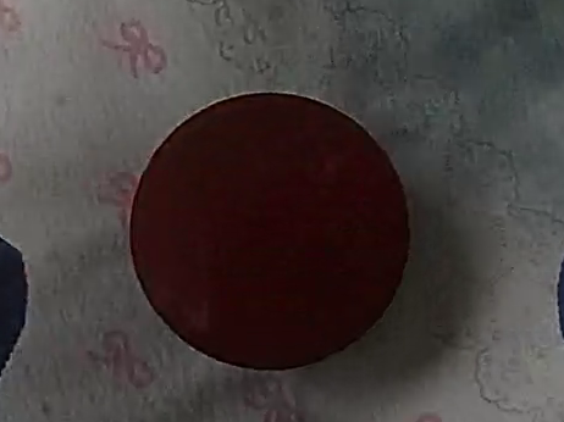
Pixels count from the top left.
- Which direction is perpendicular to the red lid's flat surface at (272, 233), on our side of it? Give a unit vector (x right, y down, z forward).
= x=-0.03, y=0.02, z=-1.00
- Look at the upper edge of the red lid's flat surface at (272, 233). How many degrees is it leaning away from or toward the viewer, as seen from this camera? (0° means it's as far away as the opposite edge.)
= Toward the viewer by 3 degrees
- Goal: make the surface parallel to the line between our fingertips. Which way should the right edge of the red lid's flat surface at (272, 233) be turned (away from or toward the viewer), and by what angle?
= Turn it away from the viewer by 1 degree
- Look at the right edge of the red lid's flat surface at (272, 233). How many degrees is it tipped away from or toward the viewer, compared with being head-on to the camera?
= Toward the viewer by 2 degrees
